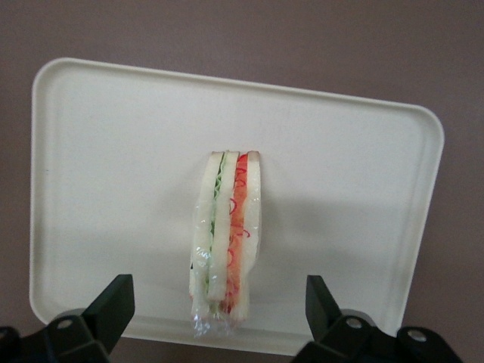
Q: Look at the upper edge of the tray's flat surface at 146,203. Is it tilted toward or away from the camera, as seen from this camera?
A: toward
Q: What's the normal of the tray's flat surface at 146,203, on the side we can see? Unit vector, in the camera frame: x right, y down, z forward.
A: [0.00, 0.14, -0.99]
